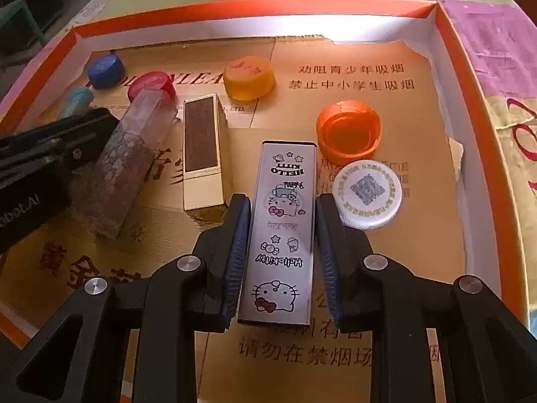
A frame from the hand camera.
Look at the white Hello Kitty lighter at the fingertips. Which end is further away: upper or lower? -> the upper end
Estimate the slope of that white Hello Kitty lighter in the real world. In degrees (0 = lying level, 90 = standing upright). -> 2 deg
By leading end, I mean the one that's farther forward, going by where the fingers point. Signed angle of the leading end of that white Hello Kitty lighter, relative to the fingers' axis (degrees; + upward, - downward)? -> 37
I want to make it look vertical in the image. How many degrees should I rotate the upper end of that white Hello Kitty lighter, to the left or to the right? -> turn it 5 deg to the left
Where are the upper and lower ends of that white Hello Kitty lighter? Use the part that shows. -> (290,140) and (273,327)
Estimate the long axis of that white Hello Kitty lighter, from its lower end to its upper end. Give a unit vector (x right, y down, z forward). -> (0.11, -0.91, 0.39)
